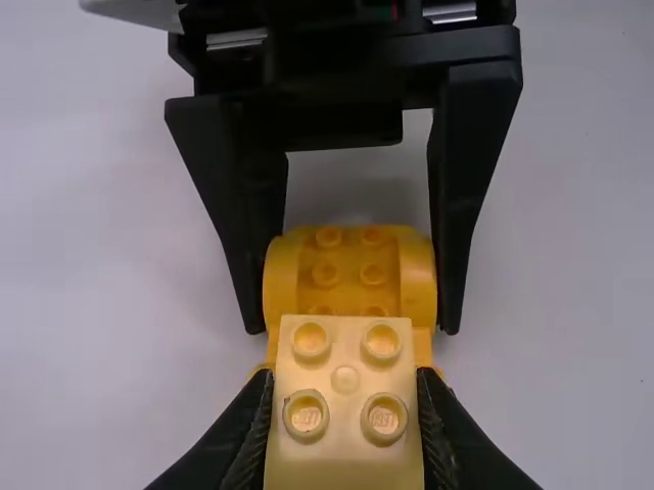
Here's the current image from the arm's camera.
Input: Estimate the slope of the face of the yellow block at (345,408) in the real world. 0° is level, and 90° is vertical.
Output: 1°
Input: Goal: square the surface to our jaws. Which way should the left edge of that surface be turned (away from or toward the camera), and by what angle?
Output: Turn it 3° toward the camera
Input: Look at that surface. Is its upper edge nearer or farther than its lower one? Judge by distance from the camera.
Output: Farther
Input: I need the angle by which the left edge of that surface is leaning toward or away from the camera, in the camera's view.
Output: 2° away from the camera
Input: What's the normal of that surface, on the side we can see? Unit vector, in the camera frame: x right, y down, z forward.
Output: [-0.07, -0.59, -0.81]
